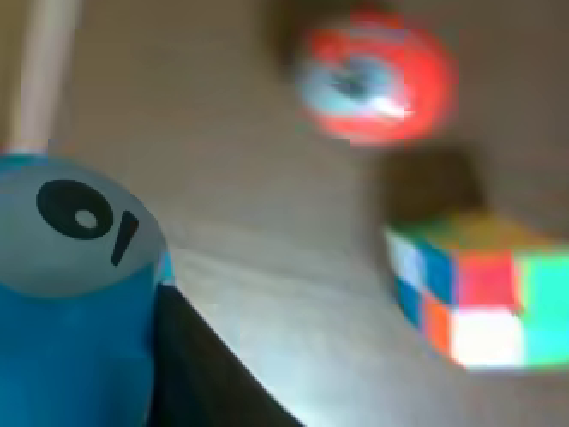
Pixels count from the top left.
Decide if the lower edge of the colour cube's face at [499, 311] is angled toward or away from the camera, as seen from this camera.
away

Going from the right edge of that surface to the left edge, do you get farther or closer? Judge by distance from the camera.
closer

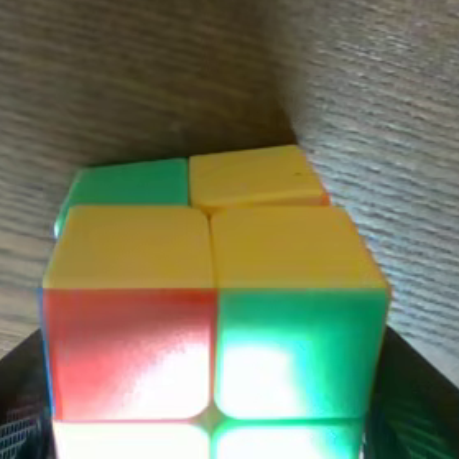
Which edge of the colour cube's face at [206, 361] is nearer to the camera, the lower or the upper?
the upper edge

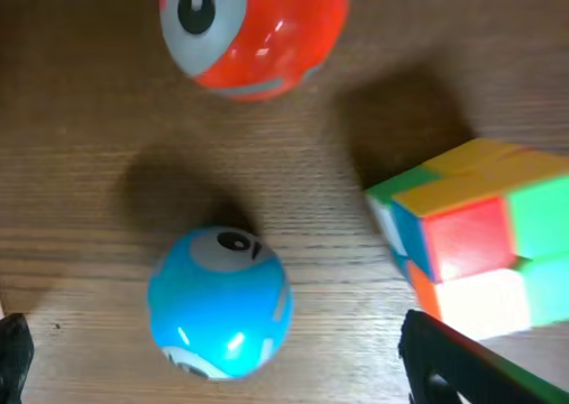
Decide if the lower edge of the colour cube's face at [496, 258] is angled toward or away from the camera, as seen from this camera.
away

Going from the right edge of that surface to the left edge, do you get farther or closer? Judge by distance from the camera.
closer

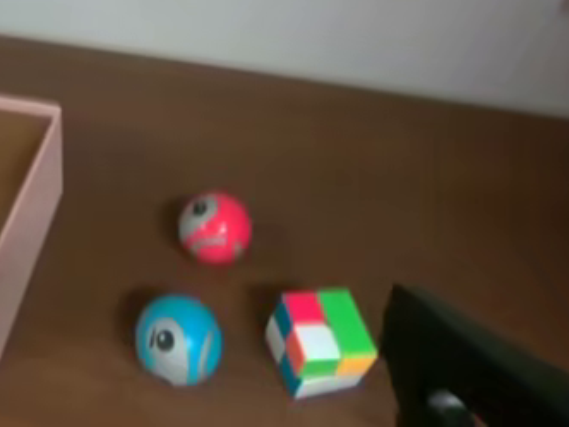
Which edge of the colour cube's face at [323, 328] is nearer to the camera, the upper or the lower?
the lower edge

